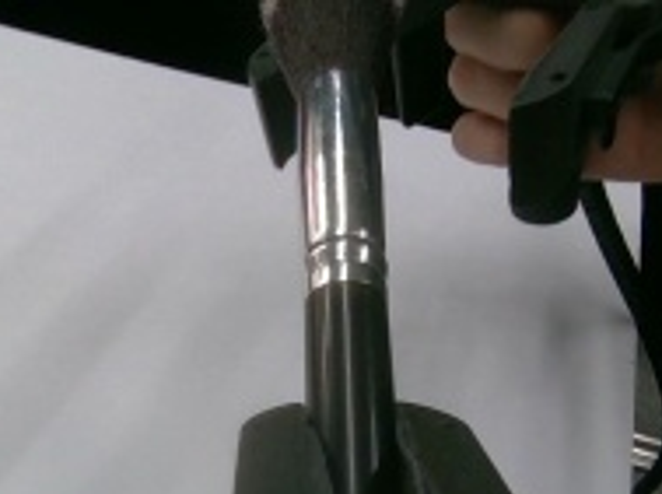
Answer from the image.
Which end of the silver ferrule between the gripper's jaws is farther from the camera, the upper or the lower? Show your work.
Ends: upper x=334, y=71; lower x=351, y=287
Axis, lower to upper (right, down, forward): [-0.06, -0.77, 0.64]
Result: The upper end

